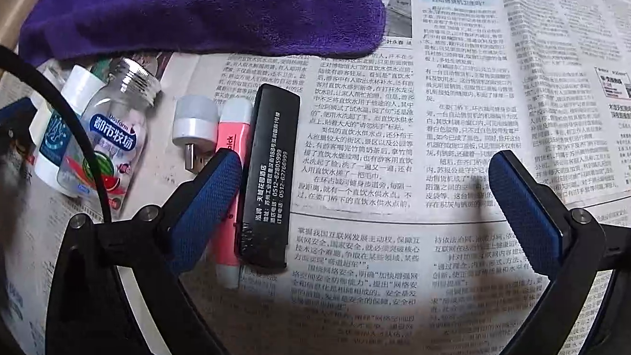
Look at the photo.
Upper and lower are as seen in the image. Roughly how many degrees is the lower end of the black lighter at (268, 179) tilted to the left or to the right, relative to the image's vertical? 8 deg left
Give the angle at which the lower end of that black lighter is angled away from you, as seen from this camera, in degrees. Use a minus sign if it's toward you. -12
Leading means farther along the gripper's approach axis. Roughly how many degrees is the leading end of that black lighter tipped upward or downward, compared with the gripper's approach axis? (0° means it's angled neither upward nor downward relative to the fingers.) 41 deg up
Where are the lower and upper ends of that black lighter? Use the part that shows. (258, 271) and (284, 87)
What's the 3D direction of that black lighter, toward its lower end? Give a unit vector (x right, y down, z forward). [-0.10, 0.97, -0.22]
